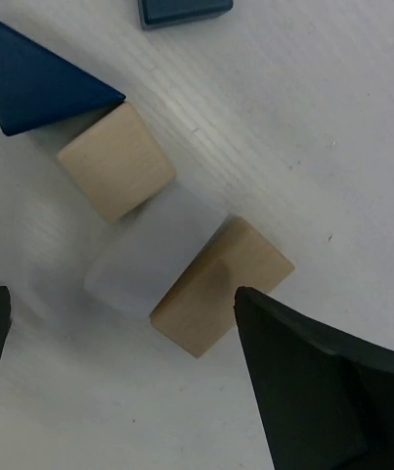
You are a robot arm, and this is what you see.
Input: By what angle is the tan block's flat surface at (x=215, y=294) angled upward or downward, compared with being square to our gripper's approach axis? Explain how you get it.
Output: Normal (right, down, forward): [0.19, 0.40, -0.90]
Fingers: [-0.11, -0.76, 0.64]
Result: upward by 26°
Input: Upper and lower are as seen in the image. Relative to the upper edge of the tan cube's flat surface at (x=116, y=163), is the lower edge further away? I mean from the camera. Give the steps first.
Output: Normal (right, down, forward): [0.25, 0.37, -0.89]
Result: yes
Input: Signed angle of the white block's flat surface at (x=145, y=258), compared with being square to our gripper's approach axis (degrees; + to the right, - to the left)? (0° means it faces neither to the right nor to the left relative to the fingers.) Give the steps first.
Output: Normal (right, down, forward): [0.08, 0.26, -0.96]
Fingers: [-0.11, -0.76, 0.64]
Result: -6
